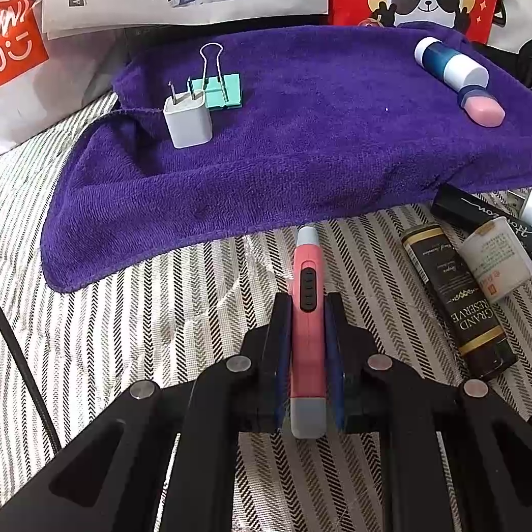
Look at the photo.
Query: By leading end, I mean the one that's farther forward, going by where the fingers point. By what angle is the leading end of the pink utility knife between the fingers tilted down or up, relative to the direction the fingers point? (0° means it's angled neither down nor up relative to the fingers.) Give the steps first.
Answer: Ends: upper x=307, y=226; lower x=309, y=438
Axis, lower to upper (right, down, forward): [0.06, -0.89, 0.45]
Fingers: [0.11, -0.39, 0.91]
Result: 40° up.
